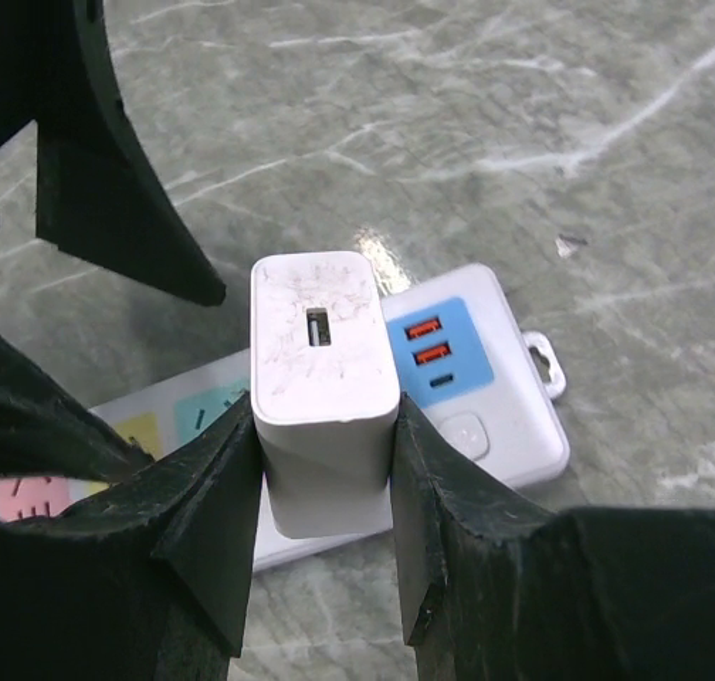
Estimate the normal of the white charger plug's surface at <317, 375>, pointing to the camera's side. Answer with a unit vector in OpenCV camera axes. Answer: [0.03, -0.67, -0.74]
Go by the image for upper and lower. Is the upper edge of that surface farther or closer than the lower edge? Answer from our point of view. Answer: Farther.
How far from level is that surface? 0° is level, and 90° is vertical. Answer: 28 degrees.
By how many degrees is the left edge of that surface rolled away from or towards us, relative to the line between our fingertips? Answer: Towards by 2 degrees.
